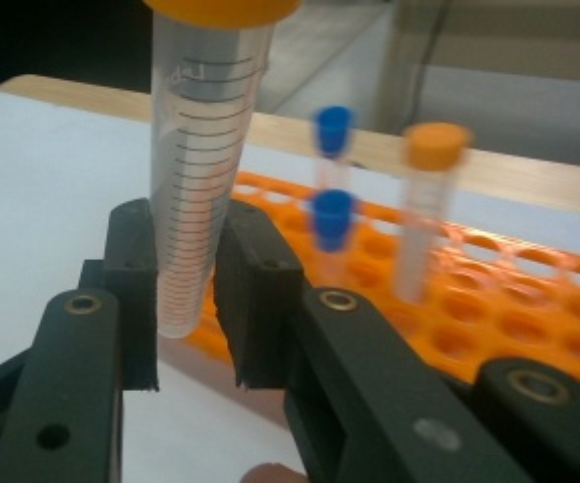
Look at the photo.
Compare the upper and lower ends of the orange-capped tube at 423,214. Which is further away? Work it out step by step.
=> Ends: upper 441,123; lower 406,301
Axis, lower to upper (right, down, forward): [-0.03, -0.75, -0.66]
Result: Lower
